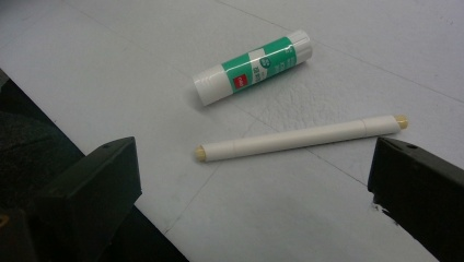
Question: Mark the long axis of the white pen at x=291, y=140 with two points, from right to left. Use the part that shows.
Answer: x=407, y=122 and x=195, y=155

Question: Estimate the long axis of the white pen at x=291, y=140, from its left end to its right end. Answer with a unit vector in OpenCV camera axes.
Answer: x=0.98, y=-0.16, z=-0.10

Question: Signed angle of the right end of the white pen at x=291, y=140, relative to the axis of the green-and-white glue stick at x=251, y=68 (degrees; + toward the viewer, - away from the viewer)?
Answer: 5

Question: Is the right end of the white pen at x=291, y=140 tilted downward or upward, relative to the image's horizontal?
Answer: Upward

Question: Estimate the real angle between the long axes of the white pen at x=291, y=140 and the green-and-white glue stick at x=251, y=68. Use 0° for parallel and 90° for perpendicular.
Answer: 16°

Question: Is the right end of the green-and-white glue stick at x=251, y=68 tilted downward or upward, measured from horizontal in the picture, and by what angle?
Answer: Upward by 24°

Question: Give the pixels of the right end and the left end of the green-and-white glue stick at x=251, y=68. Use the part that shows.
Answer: x=311, y=42 and x=196, y=92

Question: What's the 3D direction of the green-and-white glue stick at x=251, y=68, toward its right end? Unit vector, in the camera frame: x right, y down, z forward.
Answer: x=0.91, y=-0.41, z=0.02

